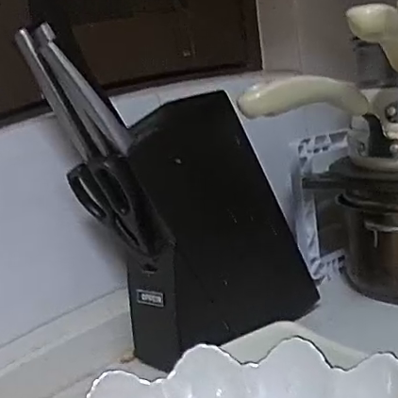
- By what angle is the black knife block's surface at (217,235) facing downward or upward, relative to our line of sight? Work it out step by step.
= Normal (right, down, forward): x=0.55, y=0.02, z=-0.83
Result: down by 5°
